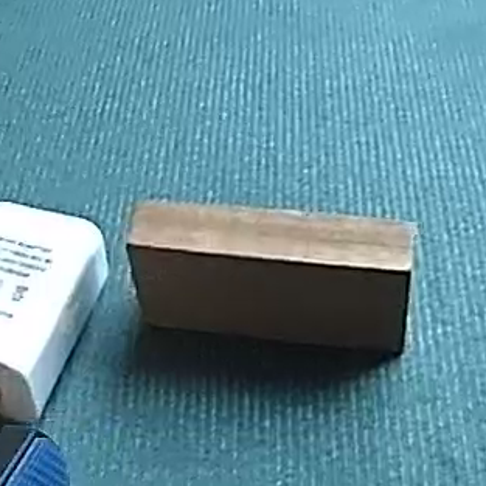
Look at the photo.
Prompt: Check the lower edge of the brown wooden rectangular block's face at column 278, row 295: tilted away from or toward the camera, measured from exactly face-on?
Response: away

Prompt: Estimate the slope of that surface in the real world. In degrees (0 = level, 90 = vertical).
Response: 87 deg

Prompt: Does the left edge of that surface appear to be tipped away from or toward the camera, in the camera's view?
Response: away

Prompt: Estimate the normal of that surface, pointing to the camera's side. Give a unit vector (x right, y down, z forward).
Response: x=-0.18, y=0.68, z=-0.71

